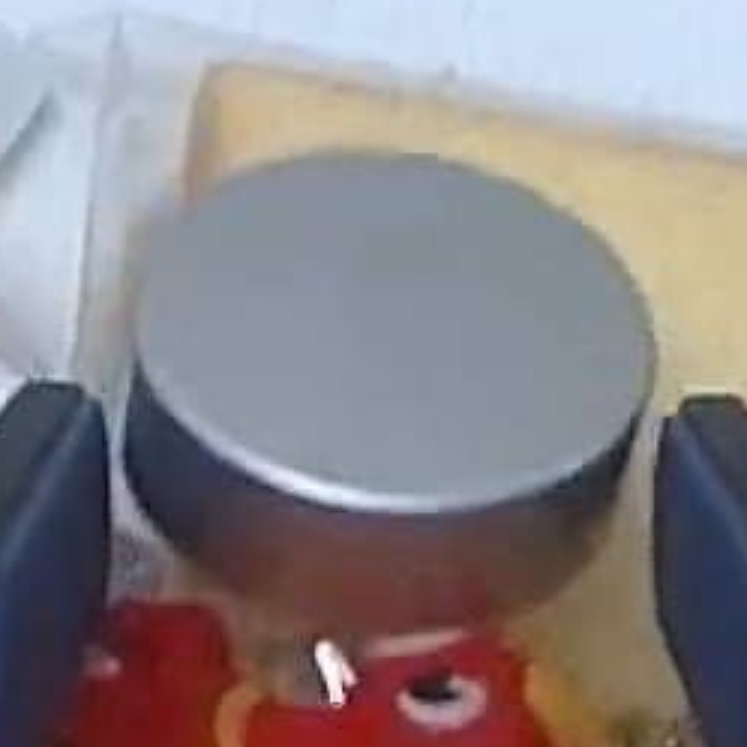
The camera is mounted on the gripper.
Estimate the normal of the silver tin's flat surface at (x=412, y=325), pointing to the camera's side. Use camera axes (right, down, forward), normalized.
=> [0.13, -0.59, -0.79]
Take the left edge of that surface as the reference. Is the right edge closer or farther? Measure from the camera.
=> farther
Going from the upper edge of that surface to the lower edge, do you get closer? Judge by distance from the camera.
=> yes
